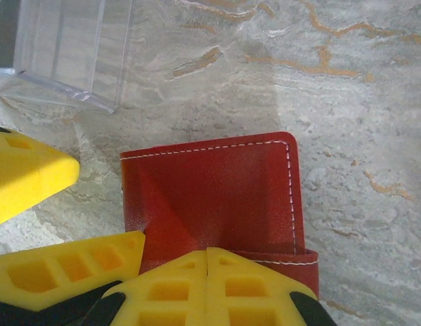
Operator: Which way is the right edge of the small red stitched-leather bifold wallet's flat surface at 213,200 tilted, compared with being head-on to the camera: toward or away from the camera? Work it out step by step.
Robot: Normal (right, down, forward): x=-0.40, y=0.03, z=-0.92
Result: toward
